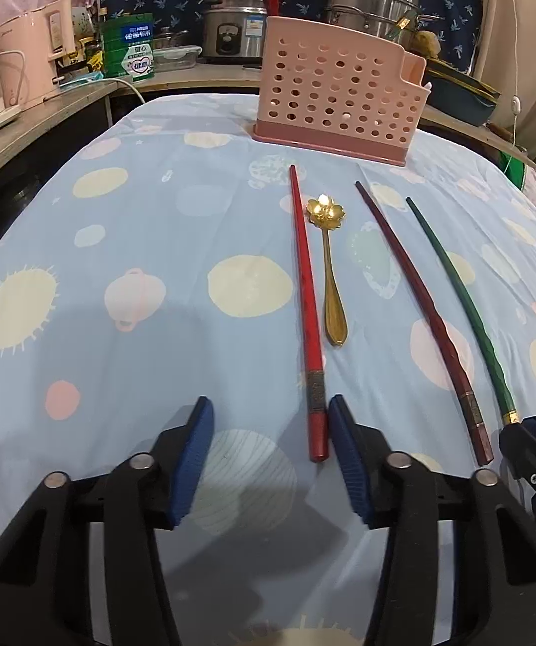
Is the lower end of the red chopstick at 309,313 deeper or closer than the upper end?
Closer.
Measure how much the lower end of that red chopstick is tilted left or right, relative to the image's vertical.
5 degrees right.
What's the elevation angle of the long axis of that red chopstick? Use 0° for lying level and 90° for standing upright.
0 degrees.
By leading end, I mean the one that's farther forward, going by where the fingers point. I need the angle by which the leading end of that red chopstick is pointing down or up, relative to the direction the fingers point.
40 degrees up.
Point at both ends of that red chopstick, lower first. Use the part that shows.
319,462 and 292,165
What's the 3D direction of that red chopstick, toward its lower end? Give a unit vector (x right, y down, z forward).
x=0.00, y=0.82, z=-0.57
